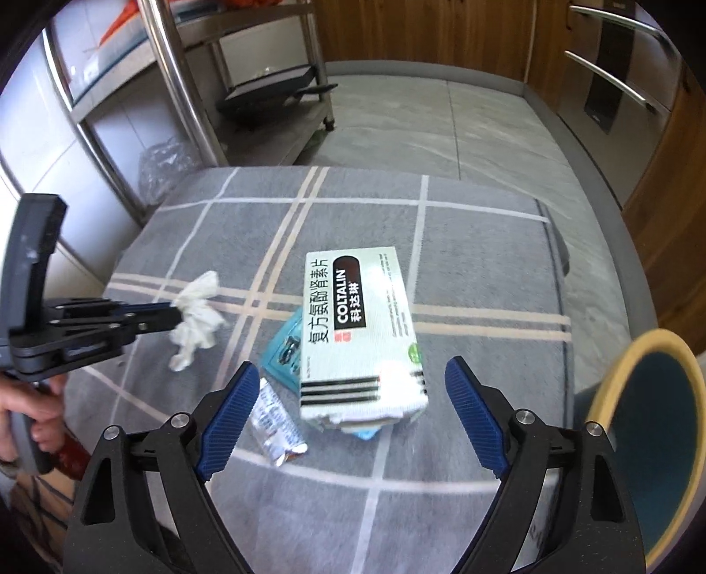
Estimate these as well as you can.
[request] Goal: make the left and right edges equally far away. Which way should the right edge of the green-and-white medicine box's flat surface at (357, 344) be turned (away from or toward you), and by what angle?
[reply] Turn it away from me by 5°
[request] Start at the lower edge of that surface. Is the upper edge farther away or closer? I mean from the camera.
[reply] Farther away
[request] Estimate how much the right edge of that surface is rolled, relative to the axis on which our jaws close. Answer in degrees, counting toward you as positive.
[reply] 6
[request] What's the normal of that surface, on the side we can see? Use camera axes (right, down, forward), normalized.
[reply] x=-0.10, y=-0.64, z=-0.77
